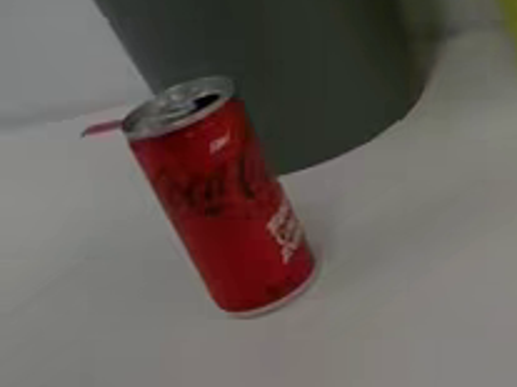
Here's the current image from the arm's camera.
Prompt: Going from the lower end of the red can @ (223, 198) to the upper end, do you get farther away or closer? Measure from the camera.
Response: closer

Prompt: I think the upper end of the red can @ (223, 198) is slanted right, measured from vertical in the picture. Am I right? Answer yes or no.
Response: no

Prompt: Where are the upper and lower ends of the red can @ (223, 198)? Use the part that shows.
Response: (168, 89) and (277, 305)

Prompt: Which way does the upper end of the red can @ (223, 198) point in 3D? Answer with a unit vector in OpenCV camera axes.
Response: x=-0.39, y=-0.84, z=-0.37

